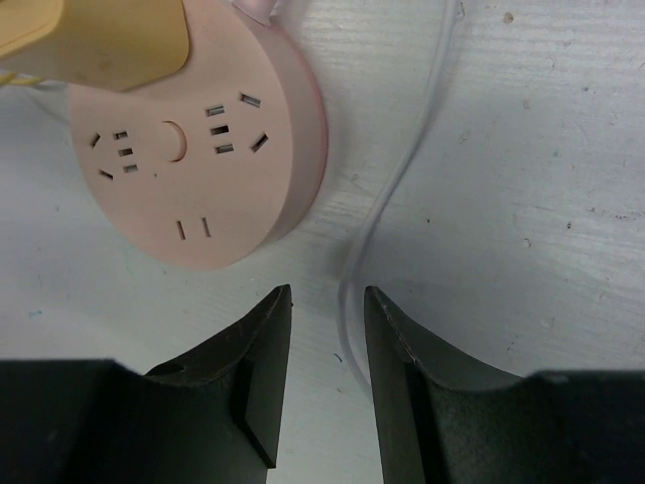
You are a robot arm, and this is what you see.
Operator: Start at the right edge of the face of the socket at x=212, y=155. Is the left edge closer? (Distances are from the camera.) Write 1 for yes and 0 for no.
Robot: 0
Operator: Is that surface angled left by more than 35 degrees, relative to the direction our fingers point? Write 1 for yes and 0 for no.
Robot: 0
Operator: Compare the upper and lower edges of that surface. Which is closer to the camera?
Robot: upper
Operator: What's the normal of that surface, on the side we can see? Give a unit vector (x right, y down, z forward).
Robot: x=-0.37, y=0.30, z=-0.88
